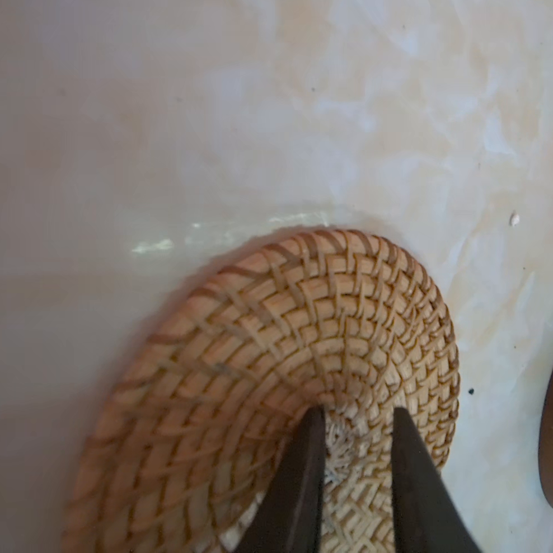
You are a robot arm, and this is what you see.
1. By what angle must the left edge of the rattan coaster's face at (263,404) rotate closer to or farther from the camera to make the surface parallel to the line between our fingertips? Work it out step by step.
Normal (right, down, forward): (0.40, 0.21, -0.89)
Line between the fingertips: (0.98, 0.01, -0.21)
Result: Turn it 36 degrees farther from the camera
